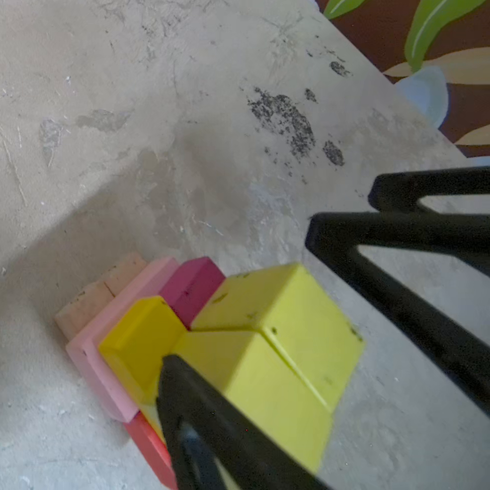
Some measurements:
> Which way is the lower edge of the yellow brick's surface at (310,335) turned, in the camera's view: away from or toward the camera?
toward
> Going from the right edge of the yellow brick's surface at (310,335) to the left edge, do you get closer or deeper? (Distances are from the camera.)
closer
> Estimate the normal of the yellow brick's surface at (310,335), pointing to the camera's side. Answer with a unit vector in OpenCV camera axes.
x=0.72, y=-0.25, z=-0.65
